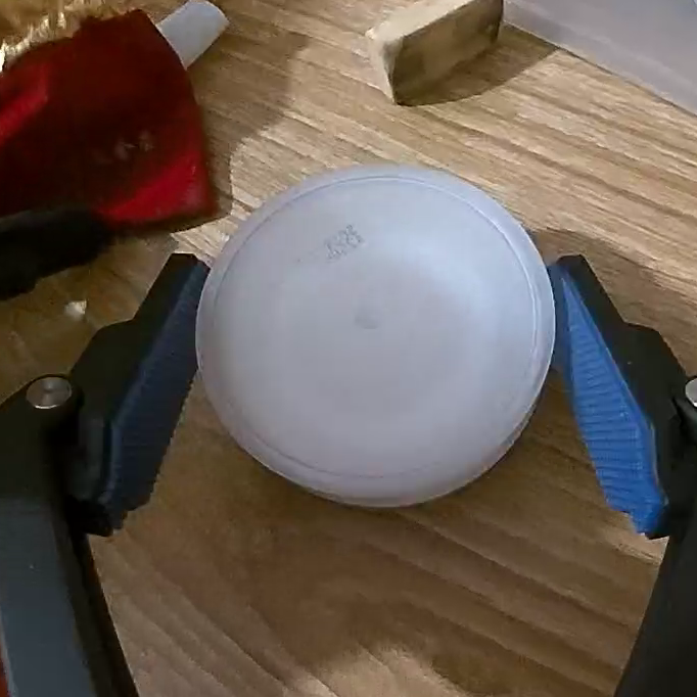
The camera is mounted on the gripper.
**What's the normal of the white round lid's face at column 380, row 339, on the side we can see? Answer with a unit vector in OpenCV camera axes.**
[-0.20, -0.33, -0.92]

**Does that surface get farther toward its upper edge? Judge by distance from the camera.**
yes

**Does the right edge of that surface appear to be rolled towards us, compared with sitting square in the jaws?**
yes

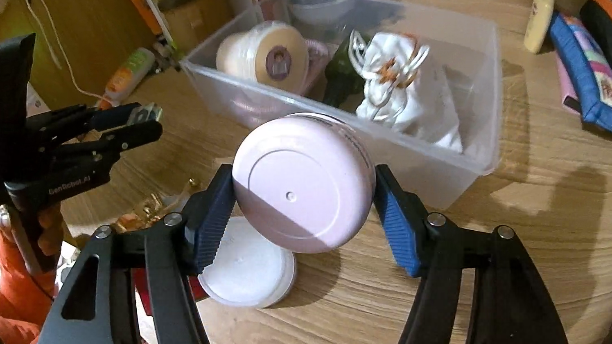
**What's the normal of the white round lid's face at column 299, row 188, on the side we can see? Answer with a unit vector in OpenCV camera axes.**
[-0.37, 0.30, -0.88]

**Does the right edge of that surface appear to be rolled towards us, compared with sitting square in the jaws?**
yes

